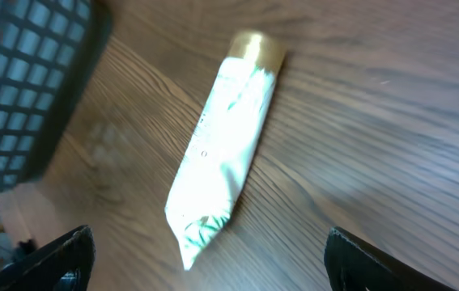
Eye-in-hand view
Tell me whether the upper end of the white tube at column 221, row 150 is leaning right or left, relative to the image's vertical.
Right
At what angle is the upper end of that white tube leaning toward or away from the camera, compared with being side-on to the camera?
Toward by 9 degrees
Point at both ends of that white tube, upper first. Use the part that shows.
column 266, row 35 and column 176, row 265
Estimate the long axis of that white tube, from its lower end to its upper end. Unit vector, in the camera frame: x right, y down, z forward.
x=0.37, y=-0.93, z=-0.09
